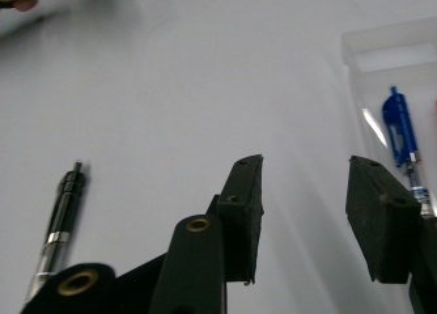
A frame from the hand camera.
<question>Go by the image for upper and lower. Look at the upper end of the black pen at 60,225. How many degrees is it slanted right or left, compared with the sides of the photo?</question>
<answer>Right by 16 degrees</answer>
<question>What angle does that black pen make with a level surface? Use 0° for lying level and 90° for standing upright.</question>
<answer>0 degrees</answer>
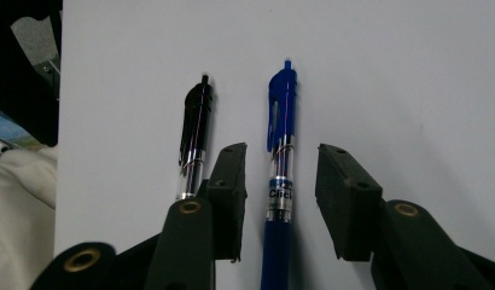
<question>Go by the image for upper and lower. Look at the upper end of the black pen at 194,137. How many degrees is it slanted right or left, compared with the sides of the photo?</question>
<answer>Right by 7 degrees</answer>
